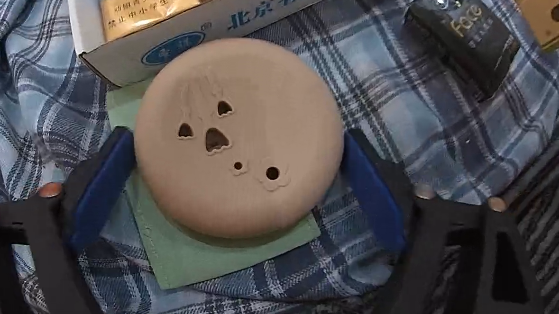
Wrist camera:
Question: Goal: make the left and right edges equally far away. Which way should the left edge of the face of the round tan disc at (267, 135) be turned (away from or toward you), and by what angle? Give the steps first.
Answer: Normal (right, down, forward): (0.11, -0.16, -0.98)
Result: turn it 4° away from me

